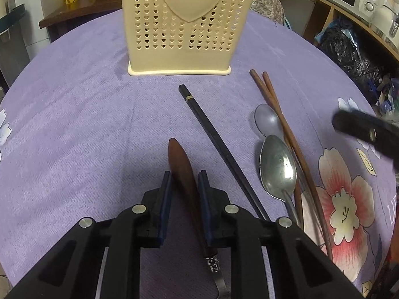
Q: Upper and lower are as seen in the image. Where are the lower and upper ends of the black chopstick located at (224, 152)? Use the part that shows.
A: (266, 221) and (179, 85)
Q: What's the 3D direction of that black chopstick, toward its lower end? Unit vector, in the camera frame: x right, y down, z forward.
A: (0.47, 0.80, -0.36)
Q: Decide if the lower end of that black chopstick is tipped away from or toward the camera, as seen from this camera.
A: toward
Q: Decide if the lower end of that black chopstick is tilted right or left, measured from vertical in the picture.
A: right
